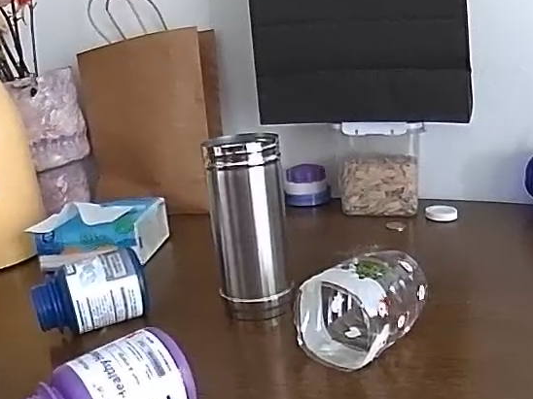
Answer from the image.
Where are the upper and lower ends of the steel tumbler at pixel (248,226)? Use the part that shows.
(240,133) and (257,319)
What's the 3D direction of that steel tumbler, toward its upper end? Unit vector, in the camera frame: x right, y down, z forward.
(-0.08, -0.97, -0.24)
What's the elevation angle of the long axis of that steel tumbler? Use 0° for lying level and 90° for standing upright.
88°
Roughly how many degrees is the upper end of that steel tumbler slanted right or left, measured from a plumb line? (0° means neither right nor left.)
1° right
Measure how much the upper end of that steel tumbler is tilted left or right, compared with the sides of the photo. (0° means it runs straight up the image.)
5° left
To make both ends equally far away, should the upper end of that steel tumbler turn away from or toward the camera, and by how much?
turn it 17° away from the camera
